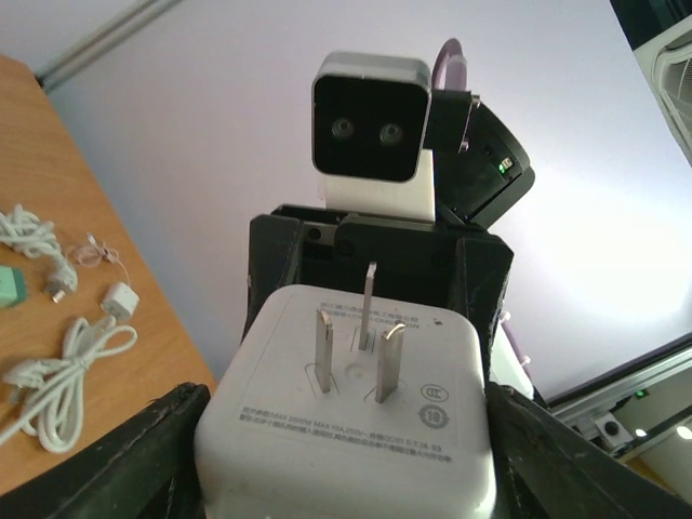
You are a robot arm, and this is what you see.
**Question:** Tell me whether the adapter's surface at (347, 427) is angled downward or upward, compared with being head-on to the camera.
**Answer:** Up

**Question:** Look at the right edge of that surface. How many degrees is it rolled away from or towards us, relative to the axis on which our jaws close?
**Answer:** Away by 3°

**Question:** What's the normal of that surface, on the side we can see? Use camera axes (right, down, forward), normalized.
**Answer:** x=0.06, y=-0.84, z=-0.55

